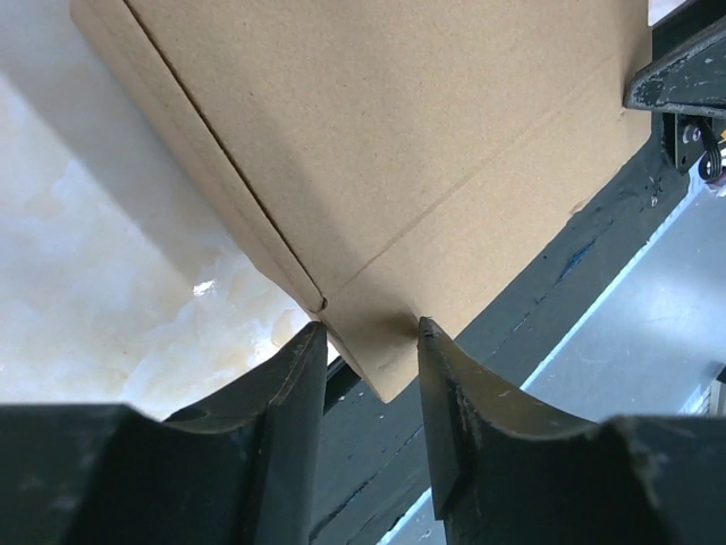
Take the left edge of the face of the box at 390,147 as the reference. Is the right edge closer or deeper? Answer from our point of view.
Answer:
Deeper
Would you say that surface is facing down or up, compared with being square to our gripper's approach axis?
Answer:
Up
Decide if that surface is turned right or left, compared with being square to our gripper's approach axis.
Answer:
Right
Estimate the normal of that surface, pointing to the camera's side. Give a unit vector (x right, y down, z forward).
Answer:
x=0.54, y=0.29, z=-0.79
